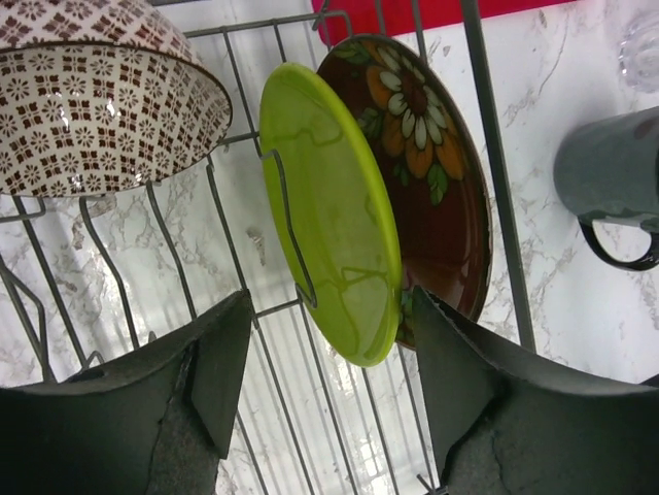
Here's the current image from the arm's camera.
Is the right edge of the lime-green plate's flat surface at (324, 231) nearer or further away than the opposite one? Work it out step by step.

Normal (right, down, forward): (-0.89, 0.29, -0.34)
Result: Nearer

